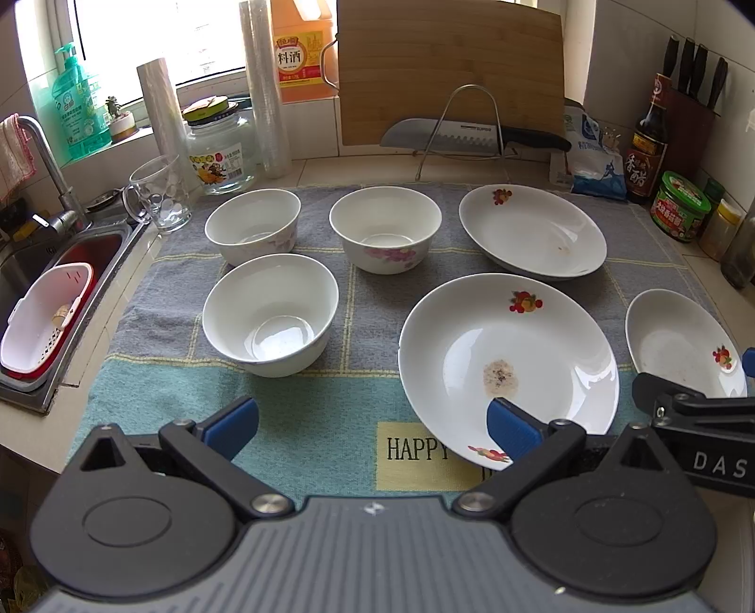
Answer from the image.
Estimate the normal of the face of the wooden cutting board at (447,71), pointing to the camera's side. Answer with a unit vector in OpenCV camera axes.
[0.06, 0.48, -0.87]
